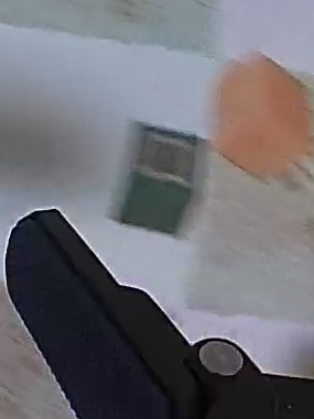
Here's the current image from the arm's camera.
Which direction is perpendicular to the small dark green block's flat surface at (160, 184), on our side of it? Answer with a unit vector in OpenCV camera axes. [0.25, -0.11, -0.96]
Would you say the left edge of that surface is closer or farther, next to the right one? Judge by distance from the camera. closer
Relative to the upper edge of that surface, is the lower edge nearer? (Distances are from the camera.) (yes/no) yes
